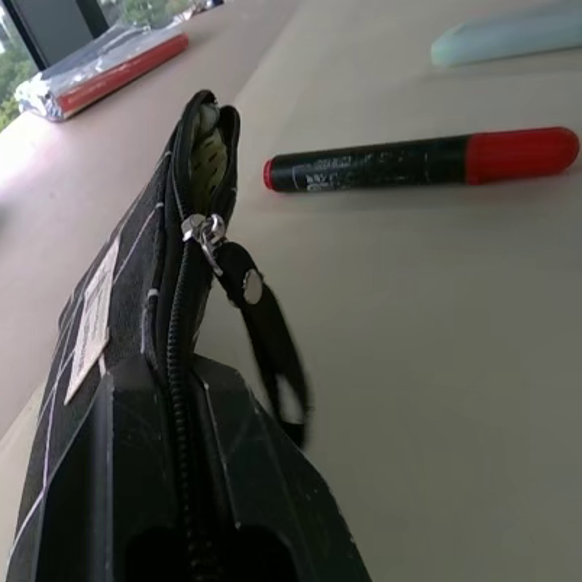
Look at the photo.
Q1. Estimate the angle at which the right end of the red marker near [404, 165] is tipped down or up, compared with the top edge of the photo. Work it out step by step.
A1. Ends: right [580, 150]; left [262, 176]
Result: 5 degrees up

